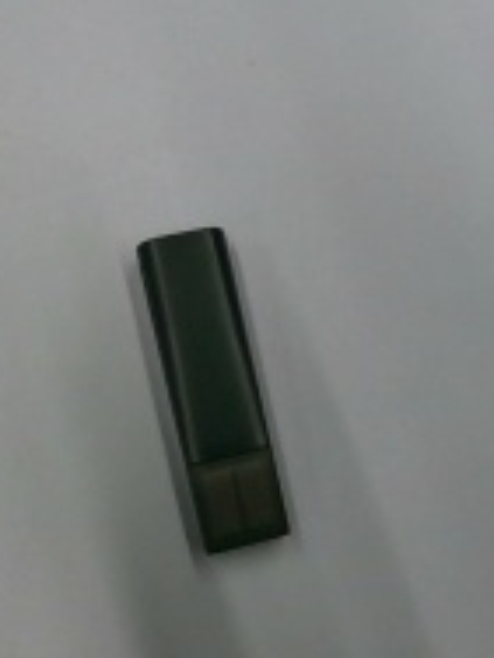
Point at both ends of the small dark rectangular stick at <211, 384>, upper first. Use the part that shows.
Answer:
<179, 232> and <245, 546>
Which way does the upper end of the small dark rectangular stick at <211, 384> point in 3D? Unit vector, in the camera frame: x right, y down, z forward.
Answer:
x=-0.22, y=-0.96, z=0.19
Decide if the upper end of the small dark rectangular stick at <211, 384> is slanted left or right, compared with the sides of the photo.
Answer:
Left.
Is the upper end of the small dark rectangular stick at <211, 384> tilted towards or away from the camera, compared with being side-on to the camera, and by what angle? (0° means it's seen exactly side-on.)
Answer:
Away from the camera by 8 deg.
